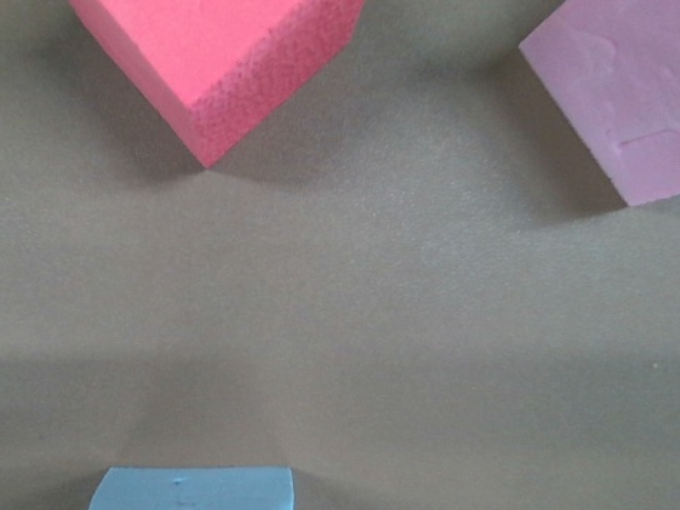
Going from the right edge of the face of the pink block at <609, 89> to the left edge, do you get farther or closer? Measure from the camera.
farther

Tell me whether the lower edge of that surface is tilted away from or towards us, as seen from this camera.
away from us

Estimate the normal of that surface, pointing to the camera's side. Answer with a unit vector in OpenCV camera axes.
[-0.79, 0.59, -0.17]

